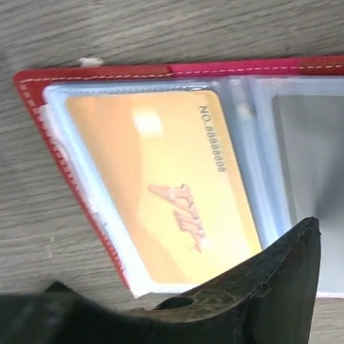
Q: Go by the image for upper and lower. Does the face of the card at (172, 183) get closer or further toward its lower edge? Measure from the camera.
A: Further.
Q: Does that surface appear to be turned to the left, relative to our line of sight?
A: Yes.
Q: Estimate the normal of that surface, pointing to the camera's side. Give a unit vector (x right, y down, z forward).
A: [-0.48, 0.48, -0.74]
